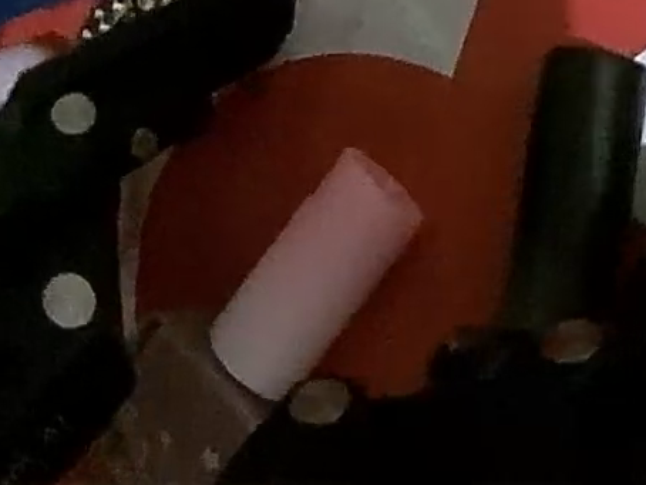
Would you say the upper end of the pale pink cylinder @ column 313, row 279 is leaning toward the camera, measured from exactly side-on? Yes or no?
yes
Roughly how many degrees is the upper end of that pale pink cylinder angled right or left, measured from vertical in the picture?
37° right
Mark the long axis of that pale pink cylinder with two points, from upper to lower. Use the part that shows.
column 393, row 177 and column 237, row 382
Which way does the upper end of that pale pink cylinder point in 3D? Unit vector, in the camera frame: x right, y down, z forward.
(0.62, -0.73, -0.29)
